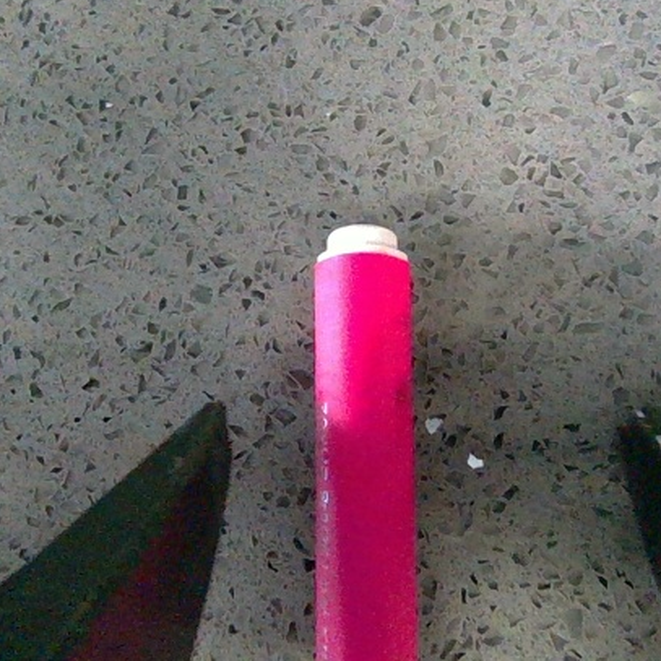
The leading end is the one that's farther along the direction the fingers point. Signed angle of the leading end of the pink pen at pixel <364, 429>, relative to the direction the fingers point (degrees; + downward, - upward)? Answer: -53
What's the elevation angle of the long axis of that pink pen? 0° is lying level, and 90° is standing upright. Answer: 3°
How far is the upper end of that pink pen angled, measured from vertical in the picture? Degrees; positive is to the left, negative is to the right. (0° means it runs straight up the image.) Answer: 1
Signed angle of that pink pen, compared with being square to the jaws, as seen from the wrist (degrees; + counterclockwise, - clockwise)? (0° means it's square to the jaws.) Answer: 2
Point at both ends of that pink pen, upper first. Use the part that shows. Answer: <360, 226> and <367, 660>
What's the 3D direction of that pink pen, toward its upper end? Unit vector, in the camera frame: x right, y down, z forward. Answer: [-0.01, -1.00, 0.05]
